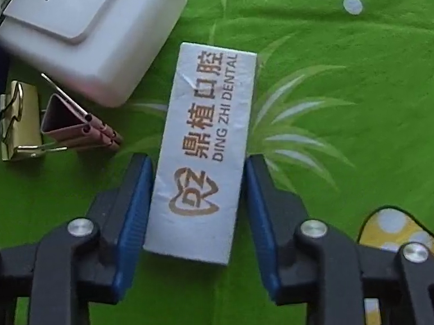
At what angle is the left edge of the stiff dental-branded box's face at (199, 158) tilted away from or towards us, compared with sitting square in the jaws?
2° away
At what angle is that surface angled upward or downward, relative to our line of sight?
8° up
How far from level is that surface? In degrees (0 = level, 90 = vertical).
3°
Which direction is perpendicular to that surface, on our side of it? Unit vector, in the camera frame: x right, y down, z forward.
[0.02, -0.12, -0.99]
